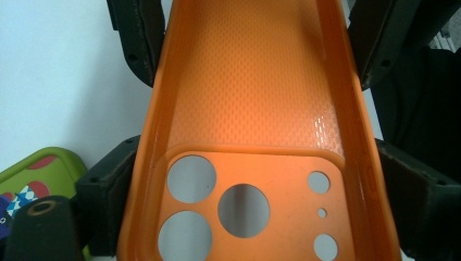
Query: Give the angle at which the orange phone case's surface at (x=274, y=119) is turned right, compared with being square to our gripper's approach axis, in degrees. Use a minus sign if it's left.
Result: 1
